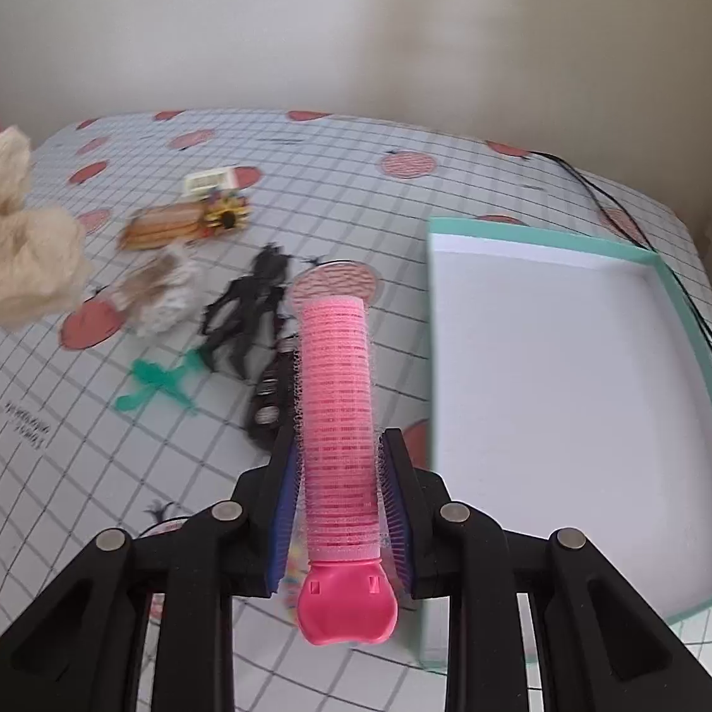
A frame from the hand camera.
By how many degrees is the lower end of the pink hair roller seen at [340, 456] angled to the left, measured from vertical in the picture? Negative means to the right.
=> -3
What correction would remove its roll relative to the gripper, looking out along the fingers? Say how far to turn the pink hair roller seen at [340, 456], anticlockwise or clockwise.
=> turn it clockwise by 3°
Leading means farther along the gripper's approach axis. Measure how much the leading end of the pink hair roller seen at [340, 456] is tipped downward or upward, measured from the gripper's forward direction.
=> upward by 51°
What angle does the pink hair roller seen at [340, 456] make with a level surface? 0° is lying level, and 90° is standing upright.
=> 14°
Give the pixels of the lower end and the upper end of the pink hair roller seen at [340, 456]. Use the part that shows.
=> [349, 645] and [330, 264]
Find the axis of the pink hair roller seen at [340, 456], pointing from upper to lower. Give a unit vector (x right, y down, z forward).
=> x=0.07, y=0.93, z=-0.35
